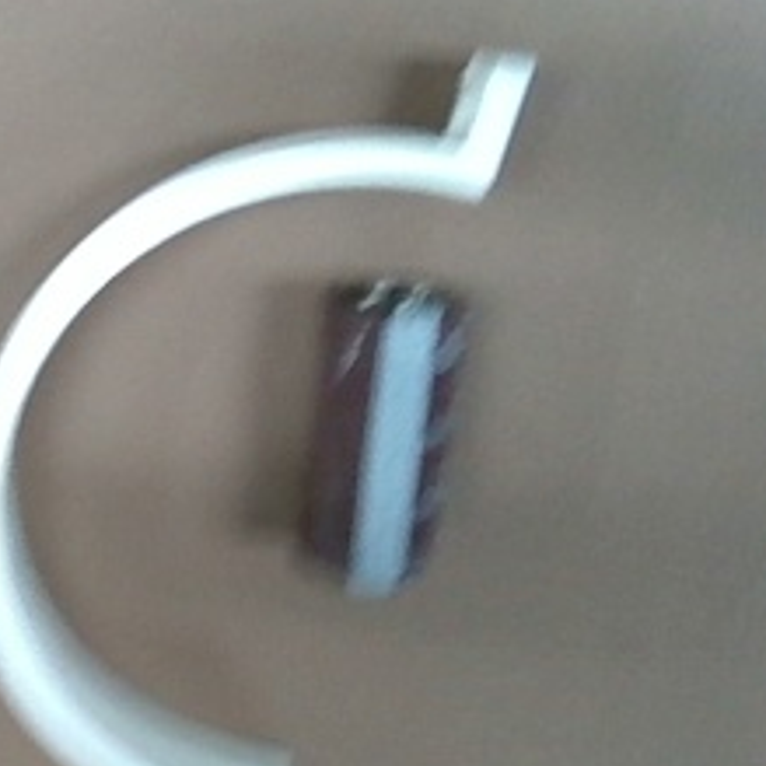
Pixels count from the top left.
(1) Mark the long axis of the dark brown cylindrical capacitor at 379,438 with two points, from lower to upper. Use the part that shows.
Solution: 360,594 and 397,280
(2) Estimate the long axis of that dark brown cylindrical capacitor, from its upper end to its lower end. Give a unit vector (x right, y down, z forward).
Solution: (-0.10, 0.95, 0.30)
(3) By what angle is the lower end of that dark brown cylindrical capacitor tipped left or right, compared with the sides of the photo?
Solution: 7 degrees left.
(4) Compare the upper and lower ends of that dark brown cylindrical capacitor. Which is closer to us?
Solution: The upper end.
